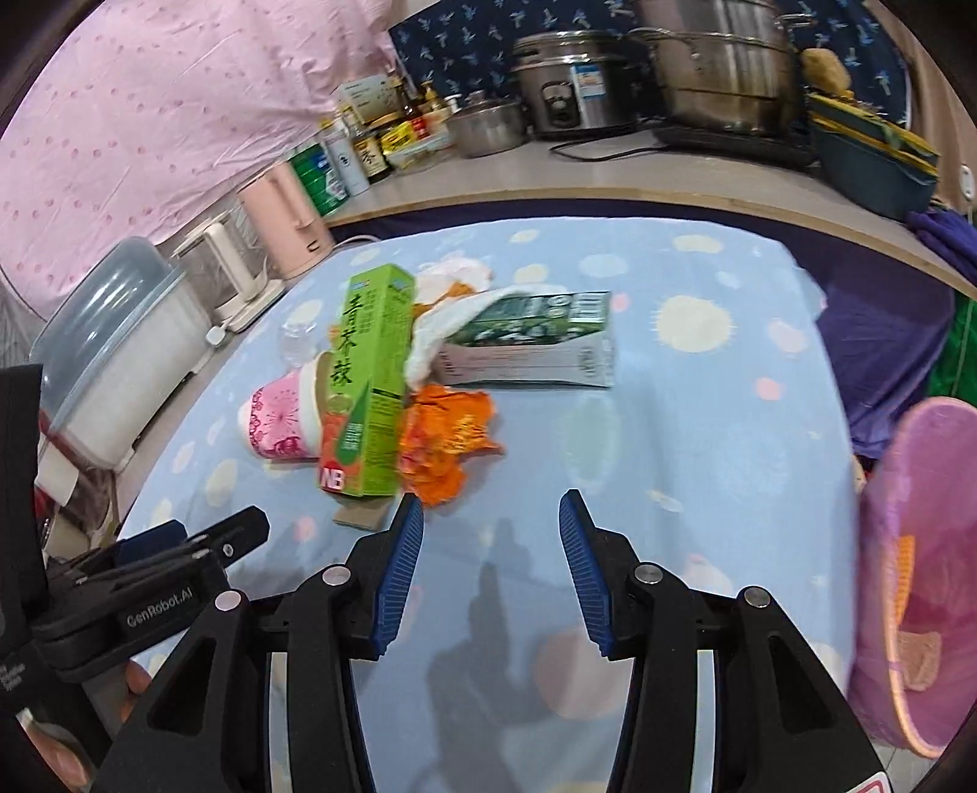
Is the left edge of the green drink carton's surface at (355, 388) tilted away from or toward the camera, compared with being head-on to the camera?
away from the camera

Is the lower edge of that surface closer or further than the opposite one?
closer

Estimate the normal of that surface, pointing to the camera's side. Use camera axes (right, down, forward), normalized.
x=-0.40, y=-0.21, z=-0.89

